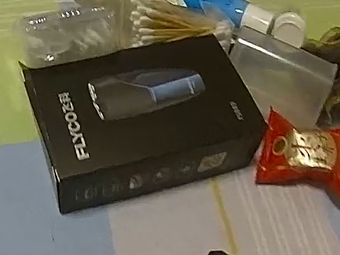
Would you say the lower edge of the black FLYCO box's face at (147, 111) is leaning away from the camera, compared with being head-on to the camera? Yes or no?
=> no
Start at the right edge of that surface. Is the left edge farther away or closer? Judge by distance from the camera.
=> closer
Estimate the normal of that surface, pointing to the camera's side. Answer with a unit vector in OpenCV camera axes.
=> (0.20, -0.52, -0.83)
